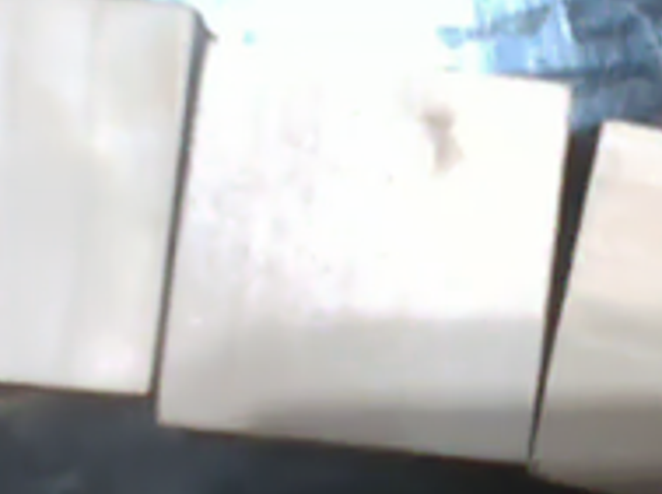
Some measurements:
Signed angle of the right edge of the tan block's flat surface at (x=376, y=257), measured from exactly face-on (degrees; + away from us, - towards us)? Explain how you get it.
Normal (right, down, forward): x=0.01, y=0.01, z=-1.00
Result: 2

